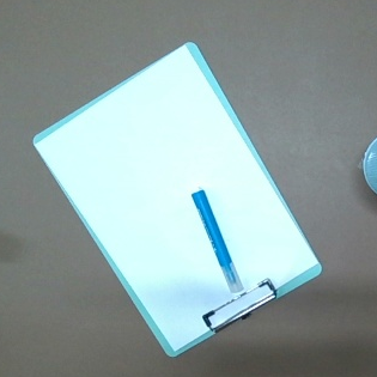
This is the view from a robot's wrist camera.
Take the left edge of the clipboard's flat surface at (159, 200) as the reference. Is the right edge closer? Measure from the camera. yes
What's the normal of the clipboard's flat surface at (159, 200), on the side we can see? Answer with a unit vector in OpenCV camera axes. (-0.16, -0.04, -0.99)
